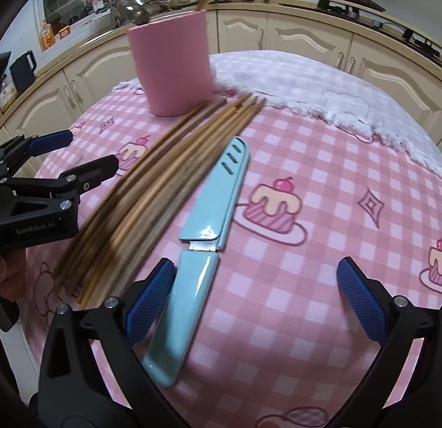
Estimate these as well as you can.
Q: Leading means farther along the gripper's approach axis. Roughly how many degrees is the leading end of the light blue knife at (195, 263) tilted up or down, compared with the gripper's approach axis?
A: up by 41 deg
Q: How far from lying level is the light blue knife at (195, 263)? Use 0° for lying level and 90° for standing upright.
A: 3 deg
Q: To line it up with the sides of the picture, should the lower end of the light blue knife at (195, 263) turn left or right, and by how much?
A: turn it right by 19 deg
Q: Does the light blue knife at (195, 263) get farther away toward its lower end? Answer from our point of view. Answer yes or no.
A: no
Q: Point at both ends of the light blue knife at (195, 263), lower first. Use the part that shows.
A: (160, 386) and (244, 139)
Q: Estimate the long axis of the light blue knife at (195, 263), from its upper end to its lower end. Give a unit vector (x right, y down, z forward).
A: x=-0.31, y=0.84, z=-0.46
